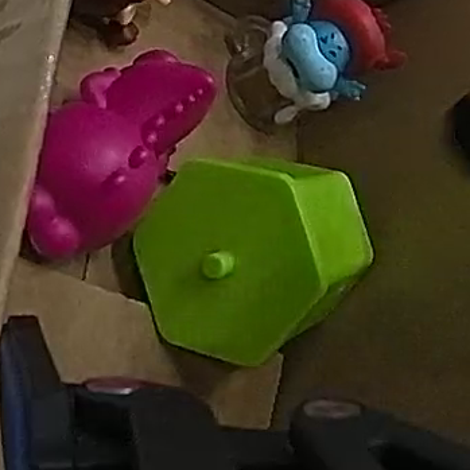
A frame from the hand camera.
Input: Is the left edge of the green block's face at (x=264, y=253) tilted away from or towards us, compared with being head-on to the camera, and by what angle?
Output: away from us by 21°
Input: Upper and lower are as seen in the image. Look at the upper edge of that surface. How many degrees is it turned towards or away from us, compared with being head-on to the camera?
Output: towards us by 12°
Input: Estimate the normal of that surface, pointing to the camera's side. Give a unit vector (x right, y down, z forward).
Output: [-0.38, 0.18, -0.91]
